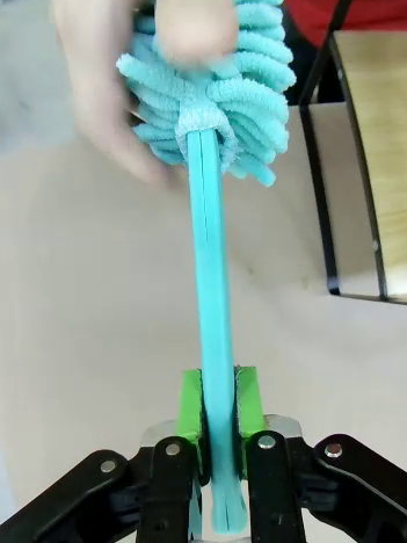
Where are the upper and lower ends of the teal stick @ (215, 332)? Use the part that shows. (200, 130) and (227, 533)
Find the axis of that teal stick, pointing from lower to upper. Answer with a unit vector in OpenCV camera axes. (-0.07, -0.99, 0.08)
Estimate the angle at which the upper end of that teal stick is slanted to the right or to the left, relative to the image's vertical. Left by 4°
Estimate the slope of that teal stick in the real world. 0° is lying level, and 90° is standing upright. 3°
